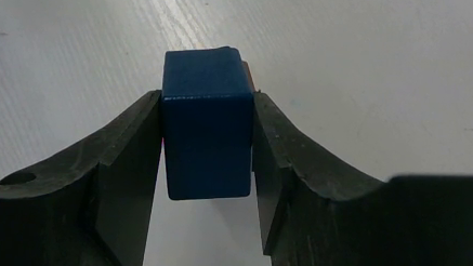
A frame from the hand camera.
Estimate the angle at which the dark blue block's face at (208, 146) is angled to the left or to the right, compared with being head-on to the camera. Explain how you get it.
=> Normal (right, down, forward): x=0.11, y=0.56, z=-0.82
Result: 4 deg right
